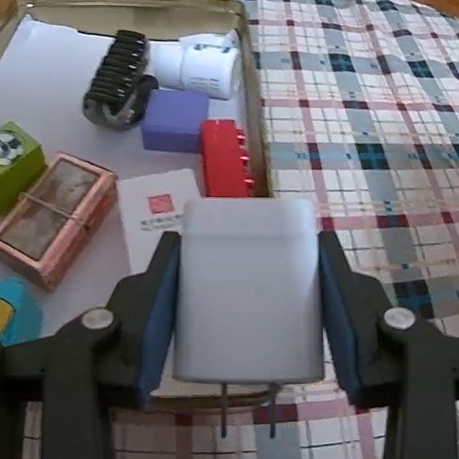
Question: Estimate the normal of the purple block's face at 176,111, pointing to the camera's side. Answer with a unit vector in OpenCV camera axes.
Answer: [0.07, -0.50, -0.87]

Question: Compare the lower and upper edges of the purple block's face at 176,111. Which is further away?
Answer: The upper edge.

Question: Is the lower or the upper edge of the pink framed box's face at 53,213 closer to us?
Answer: The lower edge.

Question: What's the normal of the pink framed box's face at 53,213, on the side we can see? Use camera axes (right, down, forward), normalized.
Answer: [0.10, -0.54, -0.84]

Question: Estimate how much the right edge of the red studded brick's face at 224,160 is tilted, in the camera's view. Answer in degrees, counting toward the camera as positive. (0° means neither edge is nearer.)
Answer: -3

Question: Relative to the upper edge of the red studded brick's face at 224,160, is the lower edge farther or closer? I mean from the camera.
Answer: Closer.

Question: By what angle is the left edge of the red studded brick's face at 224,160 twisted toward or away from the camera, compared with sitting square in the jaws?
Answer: 4 degrees toward the camera.

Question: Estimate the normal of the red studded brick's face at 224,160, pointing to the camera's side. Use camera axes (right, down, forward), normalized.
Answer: [0.04, -0.52, -0.86]

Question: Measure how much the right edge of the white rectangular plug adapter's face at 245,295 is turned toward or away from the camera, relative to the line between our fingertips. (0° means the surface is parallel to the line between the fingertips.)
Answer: 0 degrees.

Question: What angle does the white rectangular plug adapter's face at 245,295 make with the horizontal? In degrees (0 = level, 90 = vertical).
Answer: 10 degrees.

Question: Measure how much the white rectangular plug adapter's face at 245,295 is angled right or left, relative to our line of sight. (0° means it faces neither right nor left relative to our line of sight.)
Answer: 0 degrees.

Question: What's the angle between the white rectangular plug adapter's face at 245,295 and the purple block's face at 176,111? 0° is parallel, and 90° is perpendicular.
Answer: 9 degrees.

